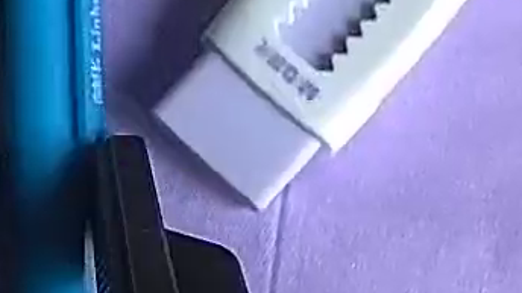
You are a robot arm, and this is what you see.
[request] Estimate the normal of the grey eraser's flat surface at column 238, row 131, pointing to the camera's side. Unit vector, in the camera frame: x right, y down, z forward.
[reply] x=0.05, y=0.03, z=-1.00
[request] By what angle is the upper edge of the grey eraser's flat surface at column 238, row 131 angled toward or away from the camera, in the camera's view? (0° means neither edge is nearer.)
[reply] 1° toward
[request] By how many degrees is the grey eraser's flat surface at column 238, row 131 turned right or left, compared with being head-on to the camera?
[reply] 1° right
